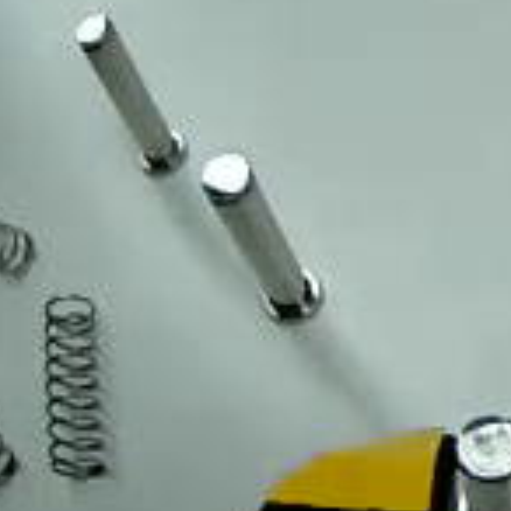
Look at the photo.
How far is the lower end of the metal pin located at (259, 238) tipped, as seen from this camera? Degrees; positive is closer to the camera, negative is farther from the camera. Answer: -55
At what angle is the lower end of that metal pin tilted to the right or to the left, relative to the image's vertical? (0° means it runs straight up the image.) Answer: 29° to the right
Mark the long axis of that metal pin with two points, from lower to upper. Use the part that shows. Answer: (306, 318) and (215, 157)
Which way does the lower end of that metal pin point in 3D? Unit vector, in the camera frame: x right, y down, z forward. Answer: (0.30, 0.50, 0.82)
